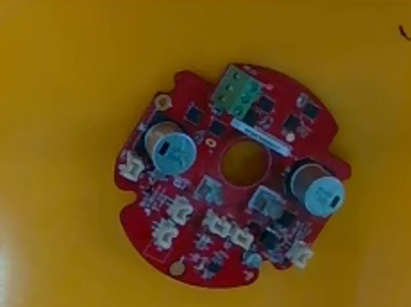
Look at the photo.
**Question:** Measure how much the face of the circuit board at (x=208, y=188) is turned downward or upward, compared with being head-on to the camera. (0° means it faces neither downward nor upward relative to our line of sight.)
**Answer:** down by 22°

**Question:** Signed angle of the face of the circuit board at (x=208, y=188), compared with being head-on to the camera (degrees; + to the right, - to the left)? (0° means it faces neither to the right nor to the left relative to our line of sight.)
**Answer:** 19

